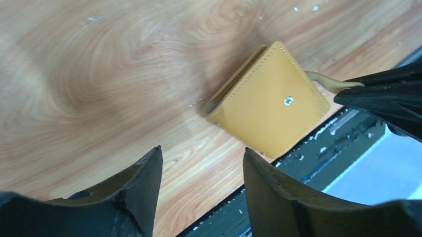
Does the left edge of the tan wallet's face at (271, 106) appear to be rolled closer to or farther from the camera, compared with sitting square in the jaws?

Closer.

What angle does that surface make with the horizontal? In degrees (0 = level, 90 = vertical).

14 deg.

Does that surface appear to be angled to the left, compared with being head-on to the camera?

No.

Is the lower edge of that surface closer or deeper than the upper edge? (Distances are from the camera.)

Deeper.

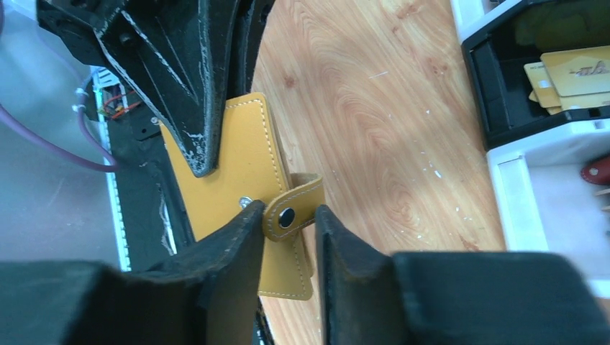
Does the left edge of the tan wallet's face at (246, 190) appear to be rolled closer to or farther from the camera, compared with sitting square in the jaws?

Farther.

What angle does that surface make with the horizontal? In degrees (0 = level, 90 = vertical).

37 deg.

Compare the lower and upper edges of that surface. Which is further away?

Lower.

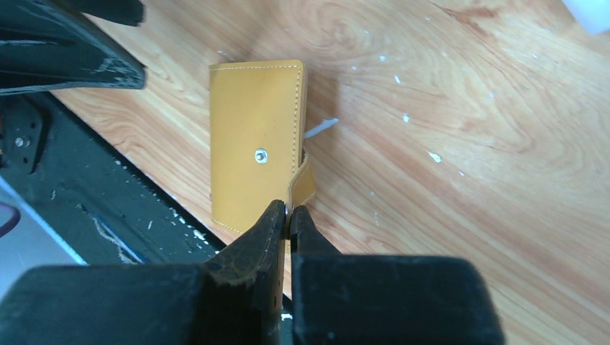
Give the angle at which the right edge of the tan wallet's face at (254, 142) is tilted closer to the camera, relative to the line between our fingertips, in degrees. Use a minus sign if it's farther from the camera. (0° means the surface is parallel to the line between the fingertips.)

32

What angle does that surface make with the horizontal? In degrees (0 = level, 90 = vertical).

11 deg.

